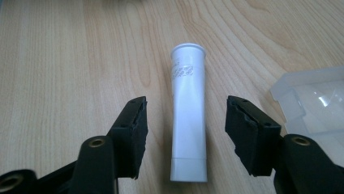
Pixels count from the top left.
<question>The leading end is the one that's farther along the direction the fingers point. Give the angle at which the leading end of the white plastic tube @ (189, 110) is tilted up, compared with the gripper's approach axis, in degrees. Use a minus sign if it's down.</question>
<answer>50</answer>
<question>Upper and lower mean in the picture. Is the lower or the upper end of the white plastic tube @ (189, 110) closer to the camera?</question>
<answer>the lower end</answer>
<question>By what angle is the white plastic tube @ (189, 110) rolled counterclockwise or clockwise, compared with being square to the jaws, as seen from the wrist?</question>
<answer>clockwise by 2°</answer>
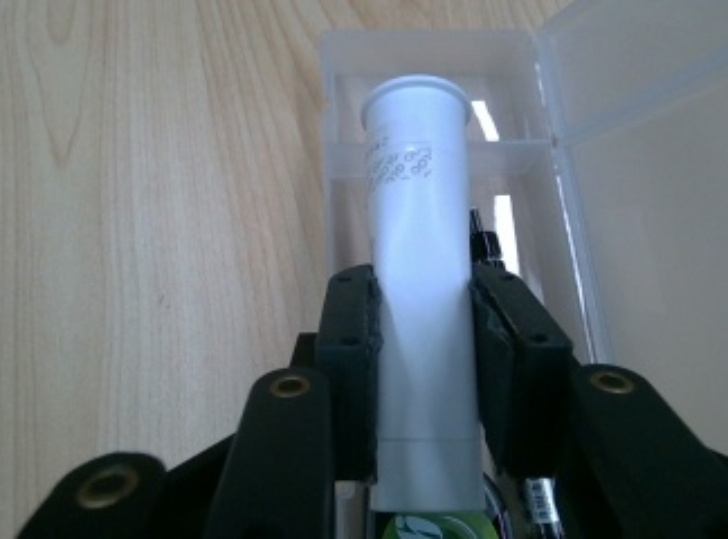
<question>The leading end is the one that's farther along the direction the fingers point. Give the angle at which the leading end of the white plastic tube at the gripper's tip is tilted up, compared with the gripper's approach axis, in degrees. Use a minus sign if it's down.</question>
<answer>62</answer>
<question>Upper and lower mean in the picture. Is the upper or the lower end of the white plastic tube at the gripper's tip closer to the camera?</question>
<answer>the lower end</answer>
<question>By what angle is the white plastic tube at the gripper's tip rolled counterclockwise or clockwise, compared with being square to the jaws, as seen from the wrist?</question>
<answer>0°</answer>
